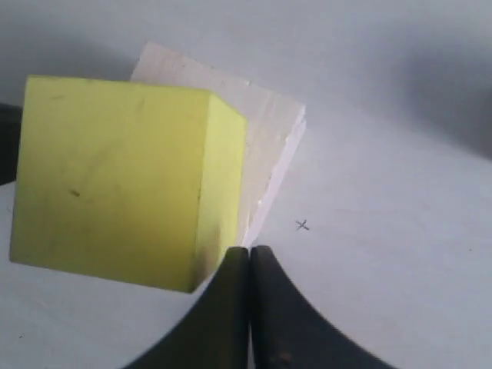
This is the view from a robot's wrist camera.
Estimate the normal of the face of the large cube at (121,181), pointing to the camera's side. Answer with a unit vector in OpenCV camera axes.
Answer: [-0.13, 0.00, -0.99]
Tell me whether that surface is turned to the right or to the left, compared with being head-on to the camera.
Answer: to the left
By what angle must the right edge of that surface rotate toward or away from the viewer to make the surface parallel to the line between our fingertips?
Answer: turn it 9 degrees away from the viewer
